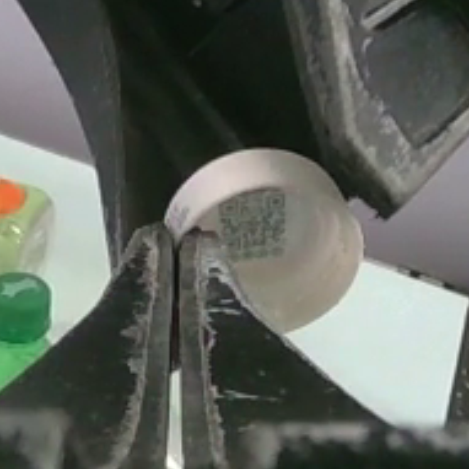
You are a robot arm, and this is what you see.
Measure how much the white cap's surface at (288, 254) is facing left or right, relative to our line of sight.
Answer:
8° right
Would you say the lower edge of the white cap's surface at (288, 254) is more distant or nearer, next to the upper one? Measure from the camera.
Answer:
More distant
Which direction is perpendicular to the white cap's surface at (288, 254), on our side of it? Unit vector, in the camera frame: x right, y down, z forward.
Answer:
x=0.07, y=0.42, z=-0.90
